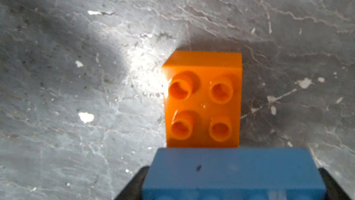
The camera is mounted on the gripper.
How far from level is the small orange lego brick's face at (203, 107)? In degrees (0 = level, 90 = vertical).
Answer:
10 degrees
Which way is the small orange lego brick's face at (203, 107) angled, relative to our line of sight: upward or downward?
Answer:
down
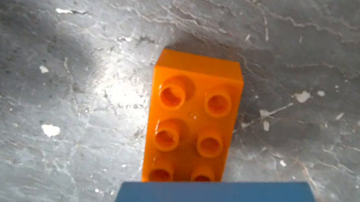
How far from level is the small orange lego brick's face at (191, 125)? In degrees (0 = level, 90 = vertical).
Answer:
4 degrees
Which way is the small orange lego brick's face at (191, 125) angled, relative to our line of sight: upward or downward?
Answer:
down
